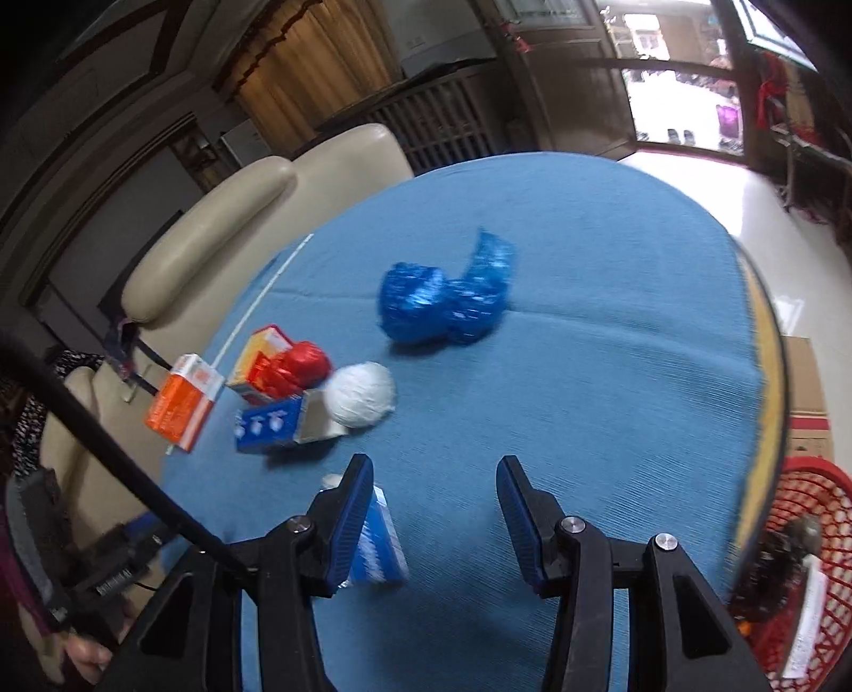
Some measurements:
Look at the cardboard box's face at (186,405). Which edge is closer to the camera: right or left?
The left edge.
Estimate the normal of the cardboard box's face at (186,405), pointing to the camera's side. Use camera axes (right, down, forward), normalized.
x=0.87, y=-0.05, z=-0.48
